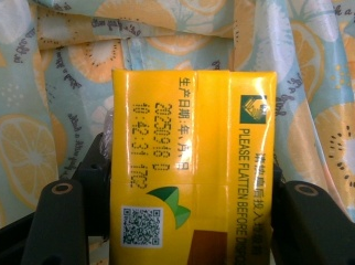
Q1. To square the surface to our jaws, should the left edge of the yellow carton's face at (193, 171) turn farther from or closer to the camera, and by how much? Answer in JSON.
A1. {"turn": "none", "degrees": 0}

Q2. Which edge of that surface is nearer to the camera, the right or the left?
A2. Left.

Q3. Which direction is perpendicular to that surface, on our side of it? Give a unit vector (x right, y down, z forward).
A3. (0.13, 0.05, -0.99)

